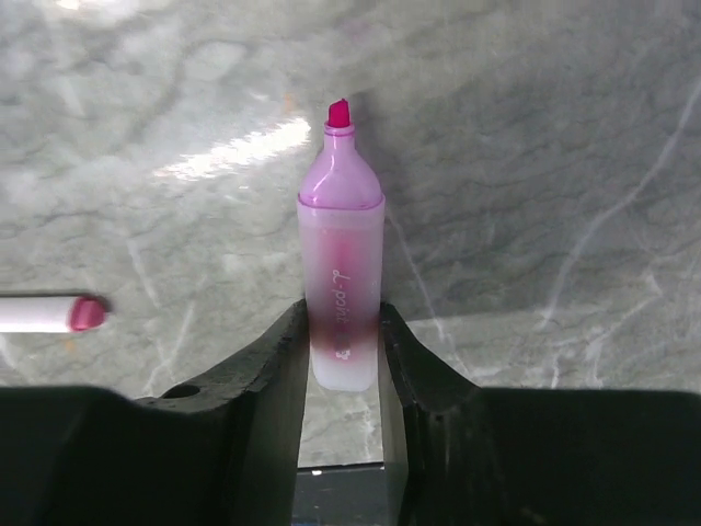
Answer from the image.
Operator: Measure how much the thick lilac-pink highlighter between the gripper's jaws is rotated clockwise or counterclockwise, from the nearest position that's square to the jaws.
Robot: 0 degrees
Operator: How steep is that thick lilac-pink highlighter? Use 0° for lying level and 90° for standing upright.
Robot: 3 degrees
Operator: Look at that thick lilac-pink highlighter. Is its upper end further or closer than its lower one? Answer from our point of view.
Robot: Closer
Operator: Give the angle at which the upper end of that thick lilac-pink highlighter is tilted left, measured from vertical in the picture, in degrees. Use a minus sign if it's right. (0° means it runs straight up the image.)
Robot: 2
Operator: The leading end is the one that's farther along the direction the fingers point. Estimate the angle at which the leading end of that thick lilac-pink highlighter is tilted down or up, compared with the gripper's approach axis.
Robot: Up by 74 degrees
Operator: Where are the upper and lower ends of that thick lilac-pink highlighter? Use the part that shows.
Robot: [336, 100] and [347, 391]
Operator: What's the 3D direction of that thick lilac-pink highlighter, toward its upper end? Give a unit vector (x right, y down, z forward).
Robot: (-0.02, -0.82, -0.57)
